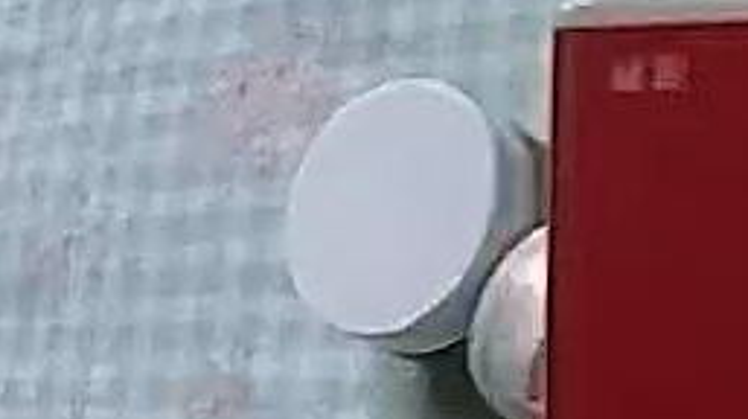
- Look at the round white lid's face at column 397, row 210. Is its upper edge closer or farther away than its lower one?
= Farther away.
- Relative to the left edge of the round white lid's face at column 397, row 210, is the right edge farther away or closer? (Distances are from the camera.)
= Closer.
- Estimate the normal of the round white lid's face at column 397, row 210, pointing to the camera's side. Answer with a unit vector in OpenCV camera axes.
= (-0.61, -0.28, -0.74)
